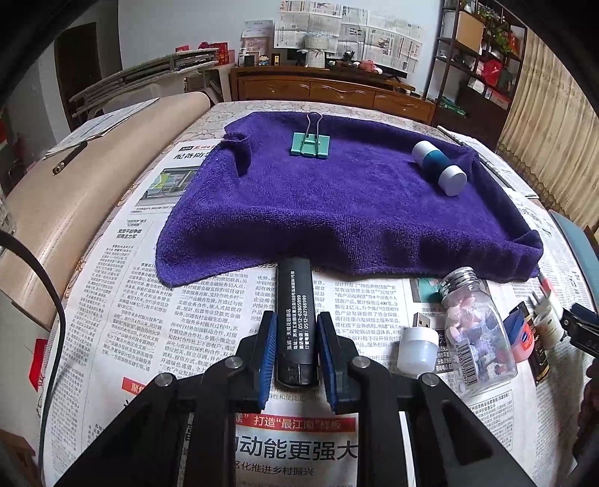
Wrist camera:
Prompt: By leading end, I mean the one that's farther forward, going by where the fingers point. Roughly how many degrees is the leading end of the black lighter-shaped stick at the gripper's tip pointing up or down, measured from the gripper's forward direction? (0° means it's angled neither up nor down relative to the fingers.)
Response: 38 degrees up.

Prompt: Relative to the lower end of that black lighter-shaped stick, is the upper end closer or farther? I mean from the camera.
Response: Farther.

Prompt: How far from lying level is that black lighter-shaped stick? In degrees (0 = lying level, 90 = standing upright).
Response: 0 degrees.

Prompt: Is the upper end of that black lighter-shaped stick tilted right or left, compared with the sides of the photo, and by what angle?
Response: 2 degrees left.

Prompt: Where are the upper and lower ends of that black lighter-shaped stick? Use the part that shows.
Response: (294,258) and (297,387)

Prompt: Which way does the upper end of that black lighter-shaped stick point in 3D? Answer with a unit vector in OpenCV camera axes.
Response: x=-0.04, y=-0.75, z=0.66

